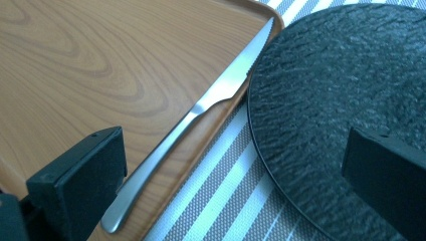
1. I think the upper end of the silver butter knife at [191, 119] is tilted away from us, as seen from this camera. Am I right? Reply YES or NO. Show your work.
Ends: upper [278, 23]; lower [97, 224]
Axis, lower to upper (right, down, forward): (0.63, -0.73, 0.26)
Result: YES
